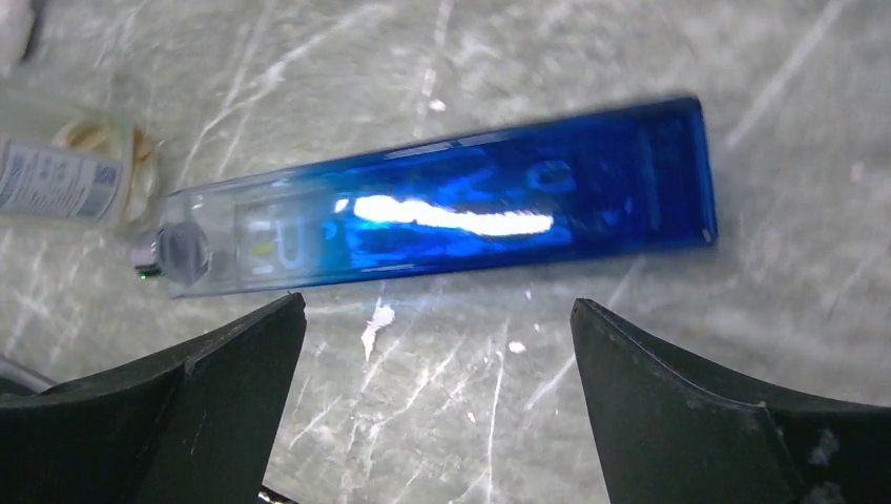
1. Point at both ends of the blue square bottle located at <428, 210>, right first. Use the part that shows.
<712, 176> and <129, 247>
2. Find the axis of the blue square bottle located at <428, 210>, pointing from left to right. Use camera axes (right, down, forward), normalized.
x=0.94, y=-0.08, z=-0.33
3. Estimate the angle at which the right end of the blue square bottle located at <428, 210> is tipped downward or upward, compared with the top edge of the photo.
upward by 7 deg
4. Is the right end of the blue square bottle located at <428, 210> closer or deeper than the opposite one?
closer
